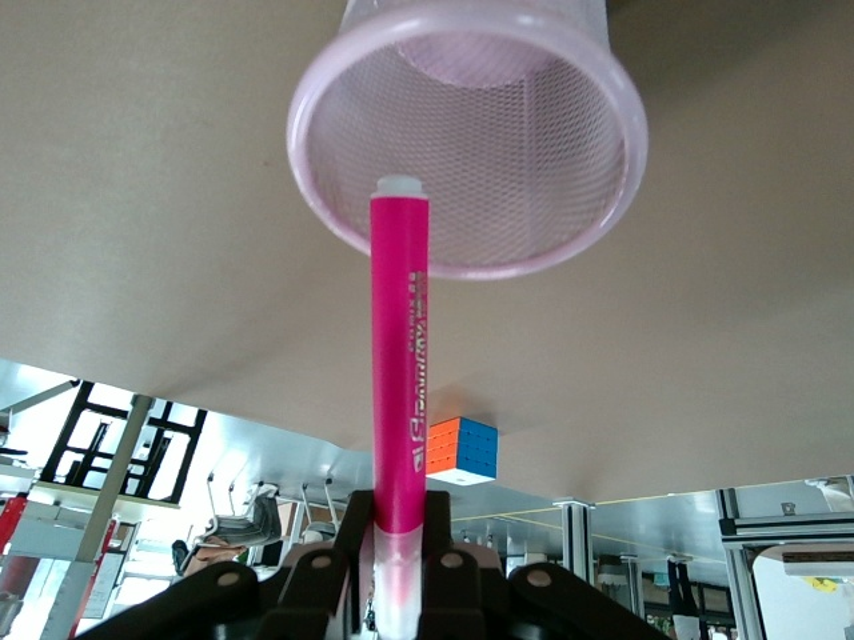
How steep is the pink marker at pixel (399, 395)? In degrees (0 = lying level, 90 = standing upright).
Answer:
48°
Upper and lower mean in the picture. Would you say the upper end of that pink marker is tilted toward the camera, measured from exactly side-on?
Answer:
yes
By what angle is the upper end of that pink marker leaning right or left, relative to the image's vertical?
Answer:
0°
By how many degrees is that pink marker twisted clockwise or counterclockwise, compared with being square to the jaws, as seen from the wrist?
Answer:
2° clockwise
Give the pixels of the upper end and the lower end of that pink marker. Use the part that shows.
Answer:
(399, 176) and (400, 639)
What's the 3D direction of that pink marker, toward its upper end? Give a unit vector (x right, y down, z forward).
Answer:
[0.01, -0.98, -0.22]
